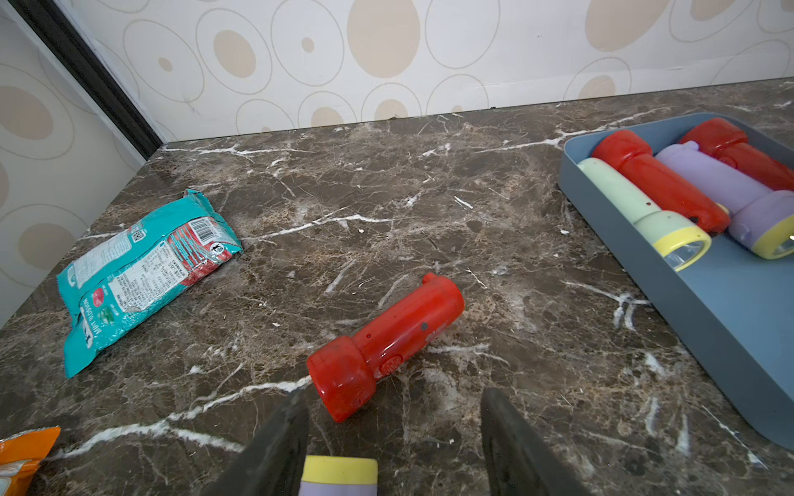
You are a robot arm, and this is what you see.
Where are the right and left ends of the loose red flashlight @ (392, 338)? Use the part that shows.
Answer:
(457, 286) and (319, 396)
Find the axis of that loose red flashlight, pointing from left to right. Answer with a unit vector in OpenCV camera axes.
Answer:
x=0.78, y=-0.47, z=0.40
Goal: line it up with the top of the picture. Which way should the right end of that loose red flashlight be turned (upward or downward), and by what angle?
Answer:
Turn it 39° down
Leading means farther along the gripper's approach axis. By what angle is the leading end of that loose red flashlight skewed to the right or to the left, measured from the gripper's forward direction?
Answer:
55° right
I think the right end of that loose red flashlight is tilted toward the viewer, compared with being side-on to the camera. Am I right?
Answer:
No
